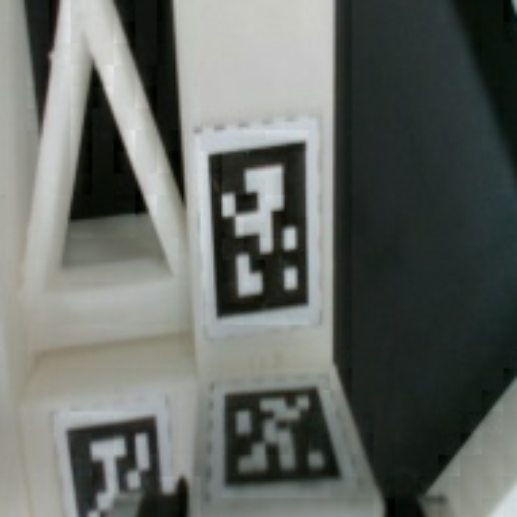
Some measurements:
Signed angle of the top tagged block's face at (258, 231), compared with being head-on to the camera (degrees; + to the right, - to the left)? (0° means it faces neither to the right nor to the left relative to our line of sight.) 5
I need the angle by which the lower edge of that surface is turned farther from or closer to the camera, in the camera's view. 12° farther
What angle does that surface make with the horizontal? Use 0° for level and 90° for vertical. 2°
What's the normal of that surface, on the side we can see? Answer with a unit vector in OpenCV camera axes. [0.08, 0.24, -0.97]
